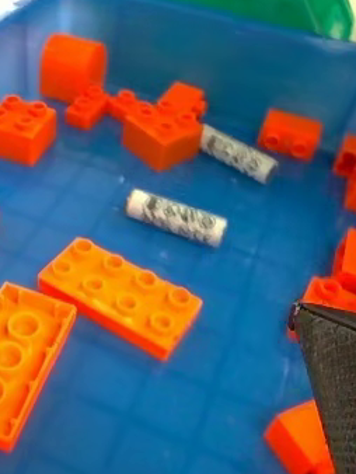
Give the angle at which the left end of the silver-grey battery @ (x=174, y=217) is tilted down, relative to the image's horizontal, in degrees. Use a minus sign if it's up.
-20

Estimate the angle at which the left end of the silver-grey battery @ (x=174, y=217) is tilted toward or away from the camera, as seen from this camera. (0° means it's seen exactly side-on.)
away by 7°

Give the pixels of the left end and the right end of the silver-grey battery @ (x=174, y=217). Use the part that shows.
(x=126, y=200) and (x=223, y=235)

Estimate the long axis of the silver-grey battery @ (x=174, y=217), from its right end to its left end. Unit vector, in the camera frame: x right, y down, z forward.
x=-0.93, y=-0.35, z=0.10

